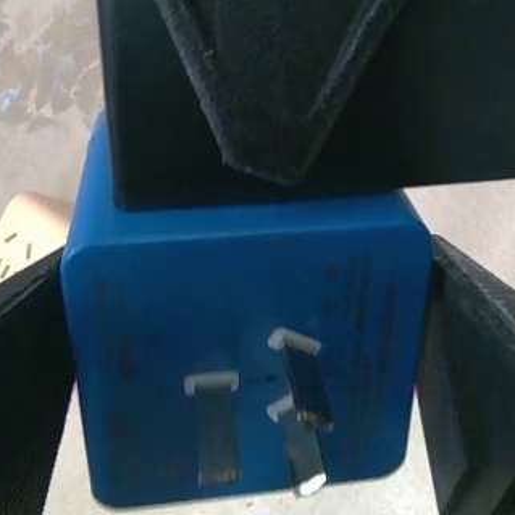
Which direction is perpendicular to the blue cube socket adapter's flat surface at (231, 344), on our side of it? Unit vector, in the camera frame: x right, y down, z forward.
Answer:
[0.09, 0.52, -0.85]
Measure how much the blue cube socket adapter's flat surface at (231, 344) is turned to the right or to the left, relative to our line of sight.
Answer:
4 degrees right
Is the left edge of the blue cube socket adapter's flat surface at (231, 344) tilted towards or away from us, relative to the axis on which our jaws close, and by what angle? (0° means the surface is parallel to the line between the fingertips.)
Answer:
7 degrees towards
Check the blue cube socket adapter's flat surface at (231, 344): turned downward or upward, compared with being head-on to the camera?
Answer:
Down
